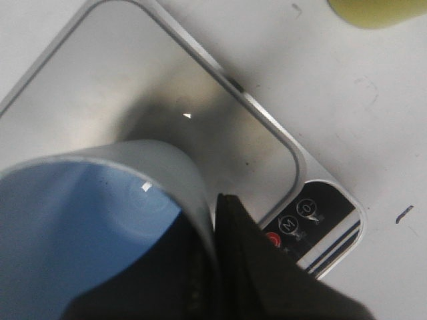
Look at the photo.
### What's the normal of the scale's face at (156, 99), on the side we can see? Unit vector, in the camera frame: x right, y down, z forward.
(0.00, 0.20, -0.98)

